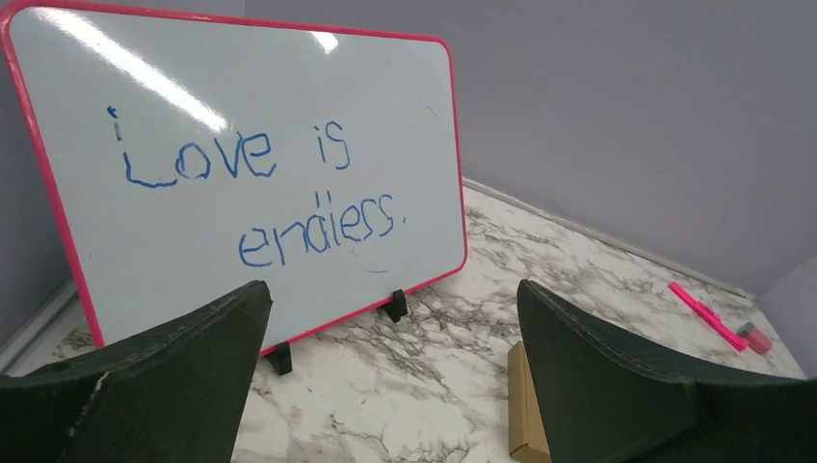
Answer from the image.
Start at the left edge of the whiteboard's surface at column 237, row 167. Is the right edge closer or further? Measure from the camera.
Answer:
Further.
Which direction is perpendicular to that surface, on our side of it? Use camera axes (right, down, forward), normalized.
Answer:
[0.66, 0.09, -0.74]
